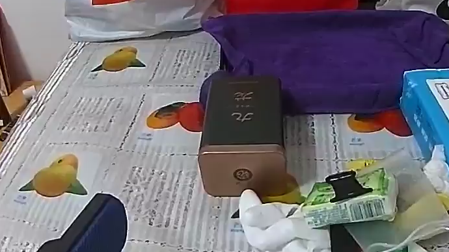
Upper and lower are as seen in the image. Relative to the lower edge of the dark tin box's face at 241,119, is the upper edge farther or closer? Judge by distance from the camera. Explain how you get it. Normal (right, down, forward): x=-0.10, y=-0.73, z=-0.67
Result: farther
